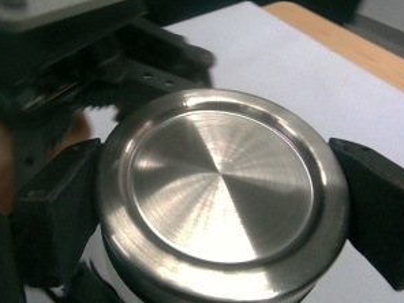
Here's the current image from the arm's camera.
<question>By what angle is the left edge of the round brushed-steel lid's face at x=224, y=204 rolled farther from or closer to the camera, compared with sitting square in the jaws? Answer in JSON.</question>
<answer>{"direction": "closer", "degrees": 3}</answer>
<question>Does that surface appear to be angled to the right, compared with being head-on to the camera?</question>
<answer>yes</answer>
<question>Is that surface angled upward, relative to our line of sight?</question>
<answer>yes</answer>
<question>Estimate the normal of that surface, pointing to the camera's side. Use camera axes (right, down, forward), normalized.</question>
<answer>[0.11, -0.49, -0.87]</answer>
